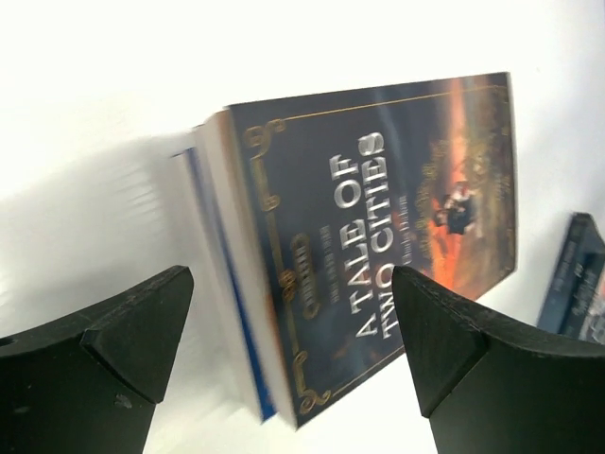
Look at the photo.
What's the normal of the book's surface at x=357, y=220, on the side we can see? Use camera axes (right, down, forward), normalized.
x=0.58, y=0.13, z=-0.81
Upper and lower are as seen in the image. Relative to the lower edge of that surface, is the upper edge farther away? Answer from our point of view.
no
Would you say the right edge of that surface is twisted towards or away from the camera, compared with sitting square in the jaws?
away
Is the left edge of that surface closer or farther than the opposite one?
closer
